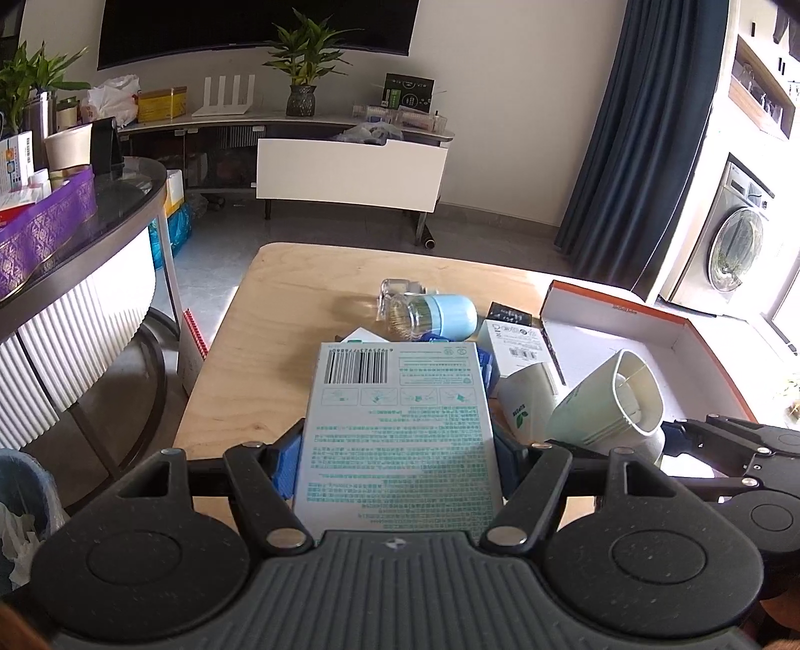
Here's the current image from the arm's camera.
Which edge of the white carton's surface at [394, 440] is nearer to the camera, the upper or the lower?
The lower edge.
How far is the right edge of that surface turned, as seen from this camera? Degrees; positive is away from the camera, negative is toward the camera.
0
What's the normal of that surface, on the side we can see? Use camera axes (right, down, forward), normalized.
[0.02, -0.72, -0.69]
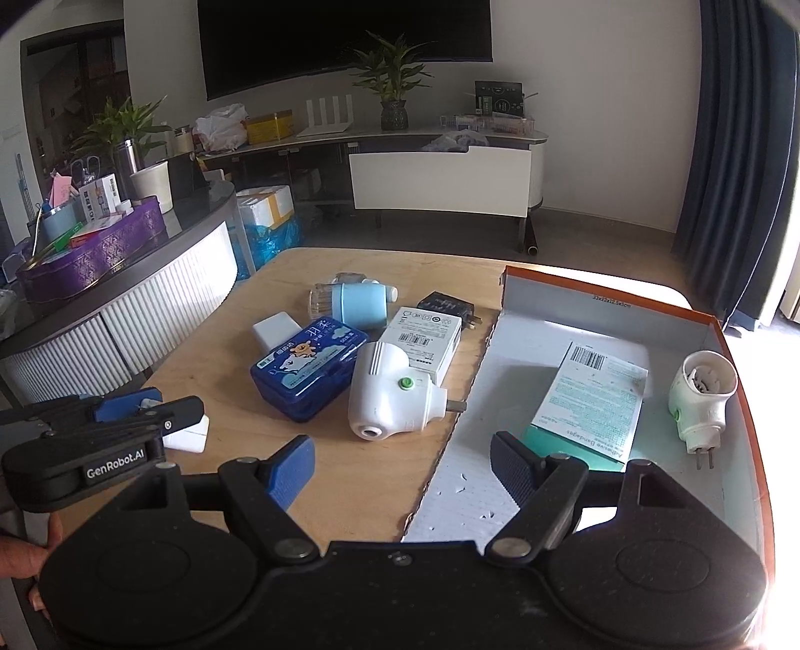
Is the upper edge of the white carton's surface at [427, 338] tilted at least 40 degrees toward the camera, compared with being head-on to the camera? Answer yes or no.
No.
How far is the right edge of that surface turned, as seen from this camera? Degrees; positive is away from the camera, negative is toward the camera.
-1
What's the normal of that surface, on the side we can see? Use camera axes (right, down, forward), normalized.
[-0.05, -0.80, -0.59]
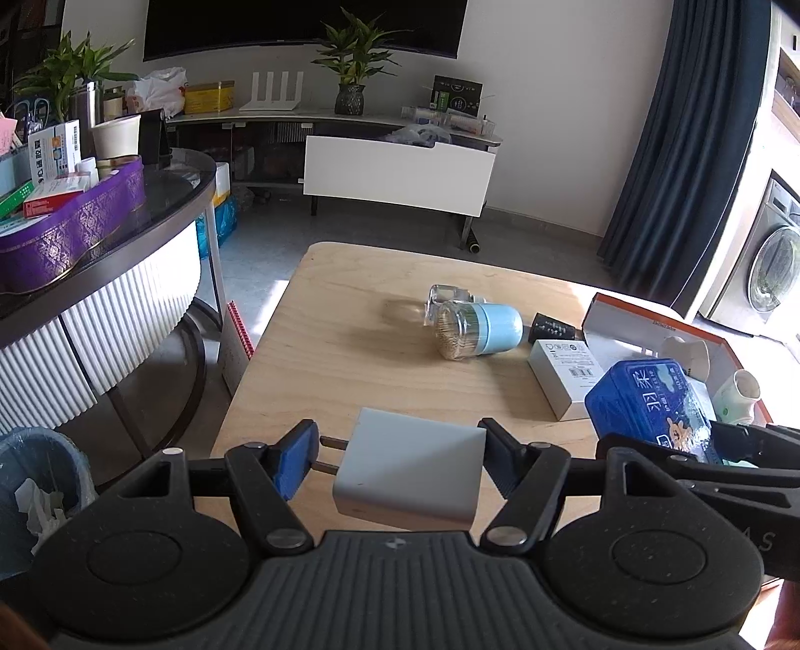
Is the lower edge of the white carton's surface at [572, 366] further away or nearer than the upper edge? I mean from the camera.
Nearer.
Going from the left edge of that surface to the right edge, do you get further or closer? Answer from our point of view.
Further.
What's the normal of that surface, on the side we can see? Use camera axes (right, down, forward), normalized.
[0.16, -0.78, -0.60]
